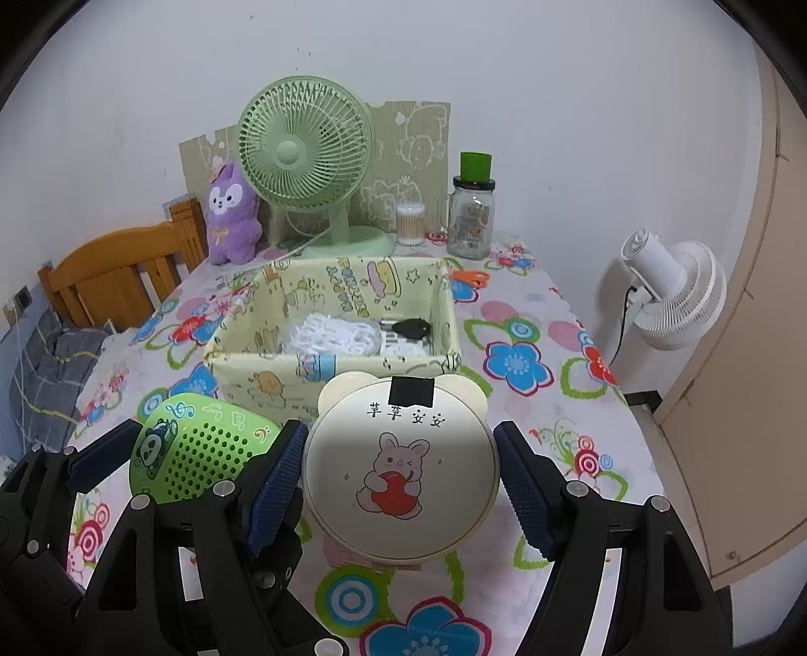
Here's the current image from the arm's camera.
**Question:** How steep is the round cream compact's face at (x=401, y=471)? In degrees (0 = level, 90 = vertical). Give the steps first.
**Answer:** Normal (right, down, forward): (-0.01, -0.62, -0.78)
Up: (-0.02, -0.79, -0.62)
Result: 13 deg

